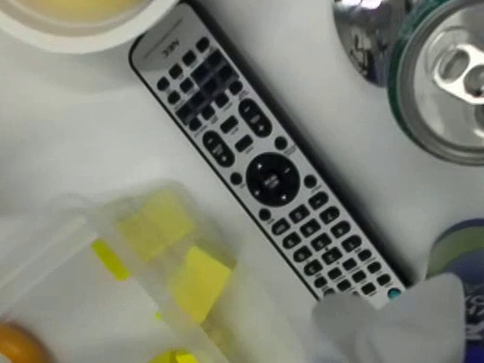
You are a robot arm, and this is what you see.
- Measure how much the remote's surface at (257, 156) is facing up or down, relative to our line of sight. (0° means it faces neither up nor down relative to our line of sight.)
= 17° down
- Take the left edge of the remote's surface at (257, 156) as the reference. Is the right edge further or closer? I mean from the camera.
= closer
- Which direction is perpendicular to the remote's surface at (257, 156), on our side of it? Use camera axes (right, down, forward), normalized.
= x=-0.33, y=0.31, z=-0.89
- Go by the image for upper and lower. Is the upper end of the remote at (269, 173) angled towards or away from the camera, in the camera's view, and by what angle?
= 3° towards
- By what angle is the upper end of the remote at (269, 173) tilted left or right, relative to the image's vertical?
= 39° left
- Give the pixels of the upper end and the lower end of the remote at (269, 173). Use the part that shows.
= (151, 27) and (377, 310)
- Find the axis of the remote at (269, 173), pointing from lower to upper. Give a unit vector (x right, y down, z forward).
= x=-0.64, y=-0.77, z=-0.02
